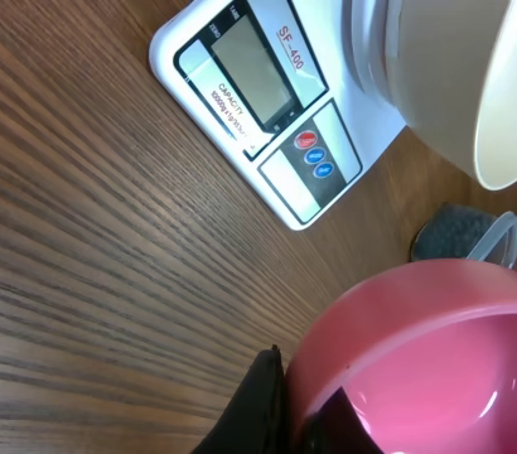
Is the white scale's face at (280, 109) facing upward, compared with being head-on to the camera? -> No.
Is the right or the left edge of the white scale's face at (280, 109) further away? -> Right.
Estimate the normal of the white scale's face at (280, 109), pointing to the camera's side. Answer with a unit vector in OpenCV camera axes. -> x=0.53, y=0.56, z=-0.64
